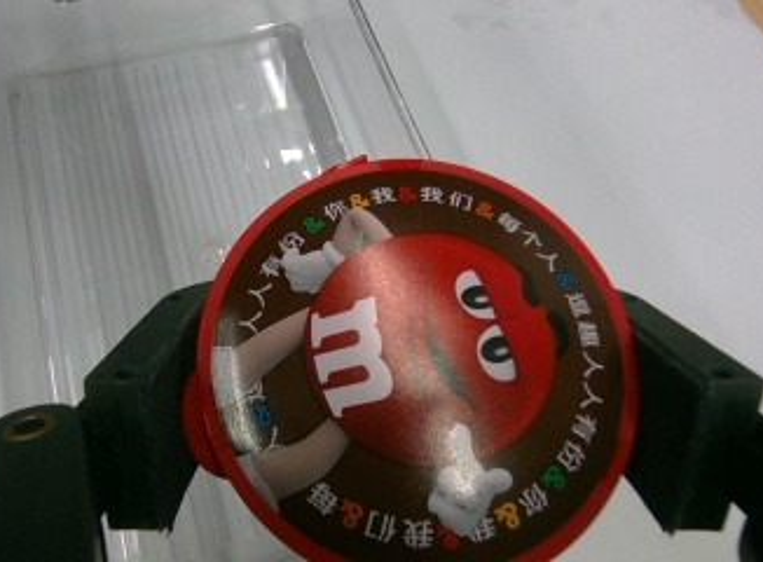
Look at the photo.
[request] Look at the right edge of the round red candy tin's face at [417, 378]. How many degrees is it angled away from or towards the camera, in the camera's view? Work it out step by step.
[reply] Normal (right, down, forward): x=0.09, y=-0.26, z=-0.96
Result: Away by 9 degrees
